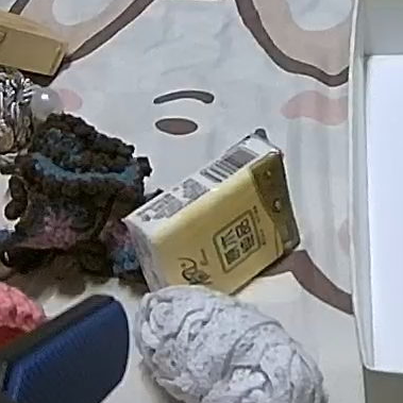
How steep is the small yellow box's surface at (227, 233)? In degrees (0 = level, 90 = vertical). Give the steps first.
Normal (right, down, forward): (0.58, 0.31, -0.76)
Up: (-0.12, -0.70, -0.71)
Result: 75 deg
